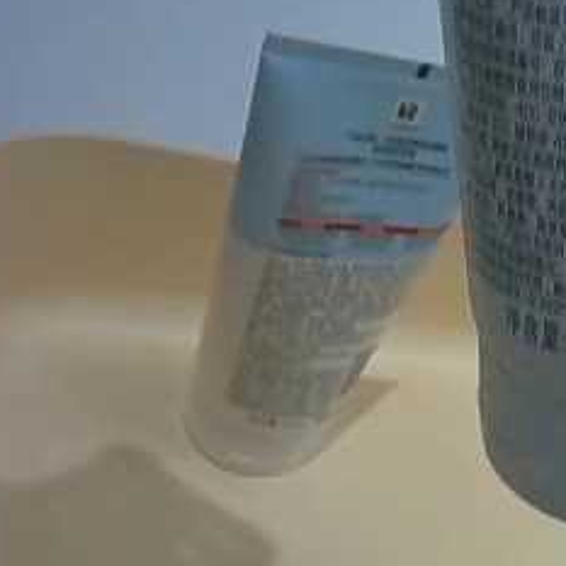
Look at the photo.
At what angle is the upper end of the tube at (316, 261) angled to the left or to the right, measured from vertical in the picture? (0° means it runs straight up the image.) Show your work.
Ends: upper (391, 43); lower (244, 473)
Result: 19 deg right
